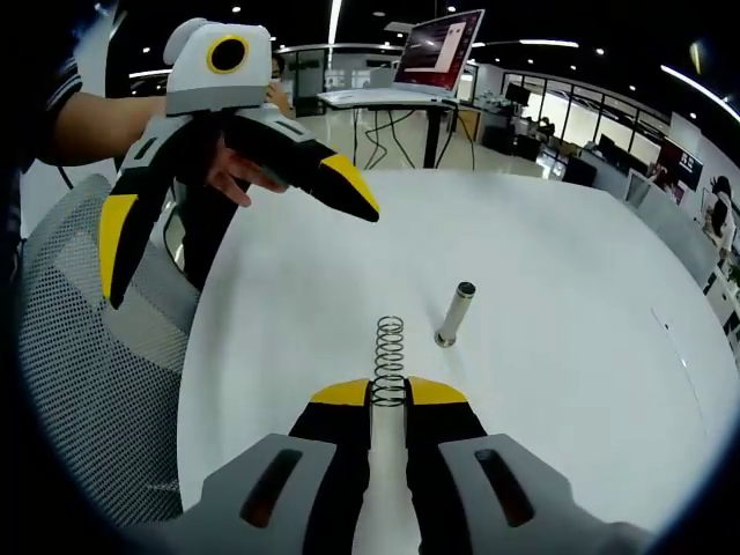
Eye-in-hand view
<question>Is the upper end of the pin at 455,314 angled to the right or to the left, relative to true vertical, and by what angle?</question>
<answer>1° right.</answer>
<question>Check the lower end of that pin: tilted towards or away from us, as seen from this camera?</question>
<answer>Away.</answer>
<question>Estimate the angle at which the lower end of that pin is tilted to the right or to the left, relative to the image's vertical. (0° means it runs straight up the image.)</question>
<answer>24° left.</answer>
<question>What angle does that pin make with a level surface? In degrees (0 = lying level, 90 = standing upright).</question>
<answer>88°.</answer>
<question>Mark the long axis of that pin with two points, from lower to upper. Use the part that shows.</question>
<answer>441,346 and 469,282</answer>
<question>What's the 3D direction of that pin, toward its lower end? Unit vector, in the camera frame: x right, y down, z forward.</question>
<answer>(0.00, 0.70, 0.72)</answer>
